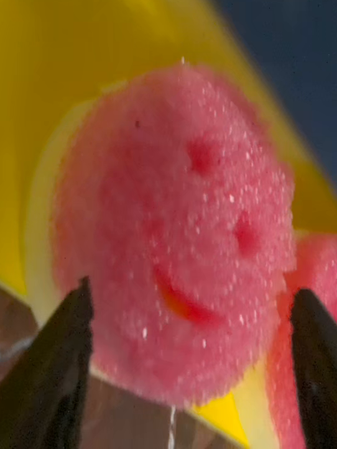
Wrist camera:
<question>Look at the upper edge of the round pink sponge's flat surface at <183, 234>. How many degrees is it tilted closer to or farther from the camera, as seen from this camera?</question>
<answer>Closer by 6 deg.</answer>
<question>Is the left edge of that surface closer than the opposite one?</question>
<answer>Yes.</answer>
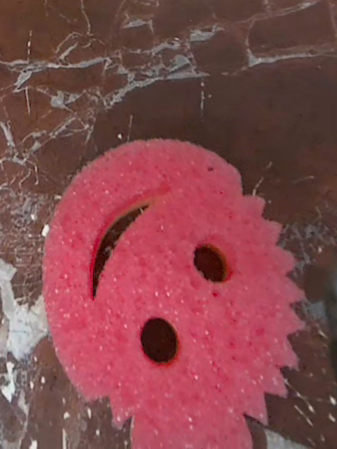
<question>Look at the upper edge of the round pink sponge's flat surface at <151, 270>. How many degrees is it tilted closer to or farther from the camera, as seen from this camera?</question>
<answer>Farther by 5 deg.</answer>
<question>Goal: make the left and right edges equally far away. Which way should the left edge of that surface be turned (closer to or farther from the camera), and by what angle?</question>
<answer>Turn it farther from the camera by 1 deg.</answer>
